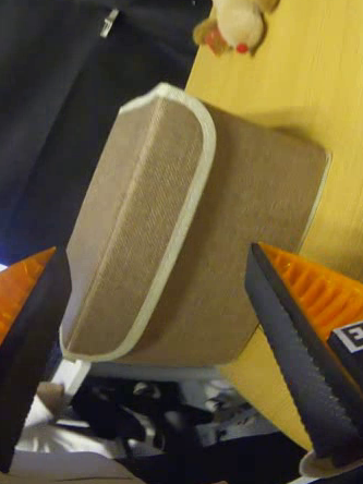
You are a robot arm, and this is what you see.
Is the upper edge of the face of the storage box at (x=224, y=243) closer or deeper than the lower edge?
Closer.
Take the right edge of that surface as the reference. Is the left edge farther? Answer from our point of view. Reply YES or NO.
NO
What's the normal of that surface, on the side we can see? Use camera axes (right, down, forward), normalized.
(0.39, 0.34, -0.85)
